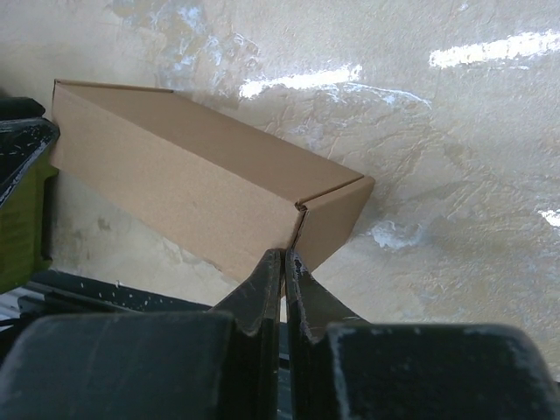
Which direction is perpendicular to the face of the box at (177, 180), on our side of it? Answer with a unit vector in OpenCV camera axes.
(-0.51, 0.17, -0.84)
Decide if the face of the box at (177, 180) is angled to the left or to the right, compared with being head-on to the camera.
left
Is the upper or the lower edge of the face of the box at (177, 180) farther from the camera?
lower
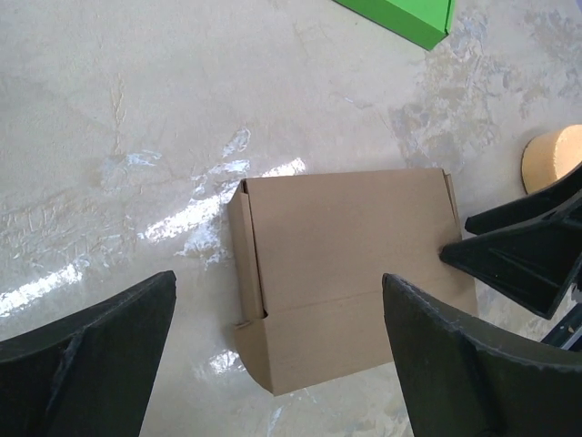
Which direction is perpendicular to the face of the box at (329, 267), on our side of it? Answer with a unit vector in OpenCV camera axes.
(0.34, -0.21, -0.92)
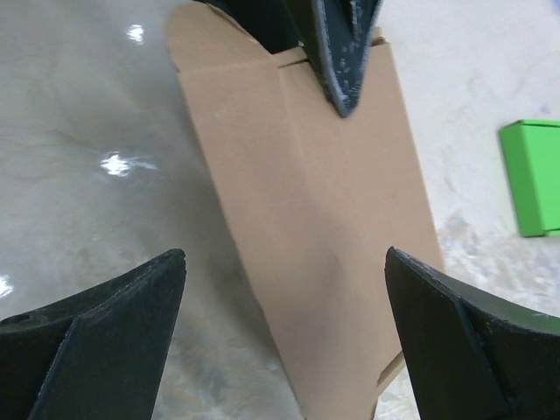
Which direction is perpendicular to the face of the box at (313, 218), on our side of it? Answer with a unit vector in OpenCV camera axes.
(0.56, -0.05, -0.82)
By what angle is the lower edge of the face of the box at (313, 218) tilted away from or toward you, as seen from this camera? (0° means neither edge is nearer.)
2 degrees toward
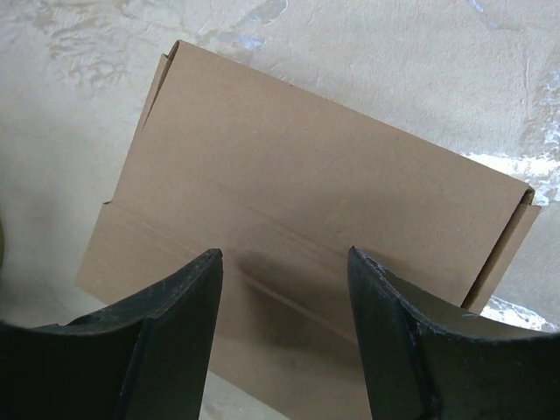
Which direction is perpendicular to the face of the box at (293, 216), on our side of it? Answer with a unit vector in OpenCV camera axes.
(-0.25, -0.01, -0.97)
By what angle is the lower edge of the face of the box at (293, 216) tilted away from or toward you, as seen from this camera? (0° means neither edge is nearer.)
1 degree away
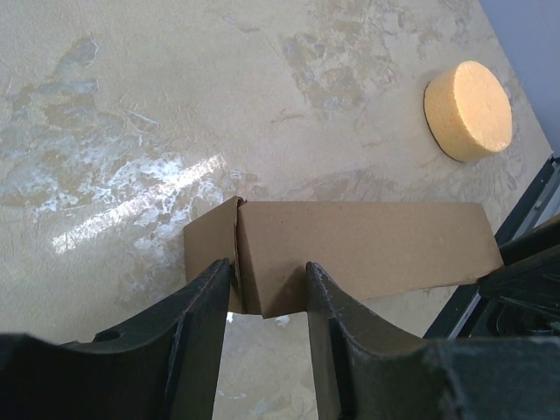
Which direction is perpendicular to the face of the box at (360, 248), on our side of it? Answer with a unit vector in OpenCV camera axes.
(0.44, -0.36, -0.83)
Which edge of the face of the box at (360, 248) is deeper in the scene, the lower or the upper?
upper
